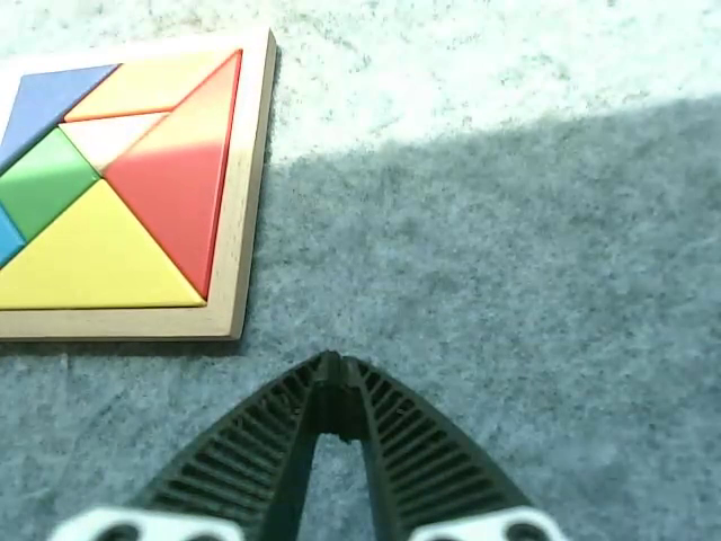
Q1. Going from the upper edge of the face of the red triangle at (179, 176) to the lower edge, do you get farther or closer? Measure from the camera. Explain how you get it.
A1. Normal (right, down, forward): x=-0.22, y=-0.31, z=-0.93
Result: Closer

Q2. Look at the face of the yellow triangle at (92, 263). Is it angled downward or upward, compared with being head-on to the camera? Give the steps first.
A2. Normal (right, down, forward): x=-0.22, y=-0.30, z=-0.93
Result: Up

